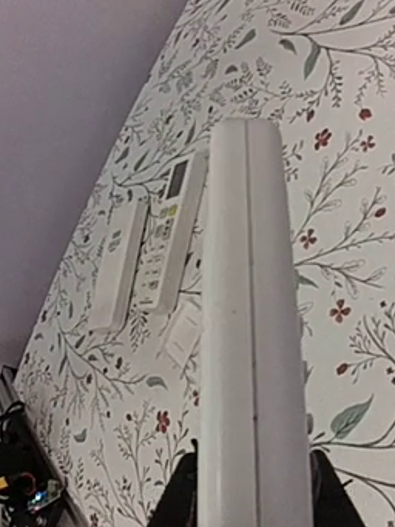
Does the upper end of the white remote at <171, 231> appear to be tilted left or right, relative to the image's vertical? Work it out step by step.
Ends: upper <194, 150>; lower <149, 312>
Result: right
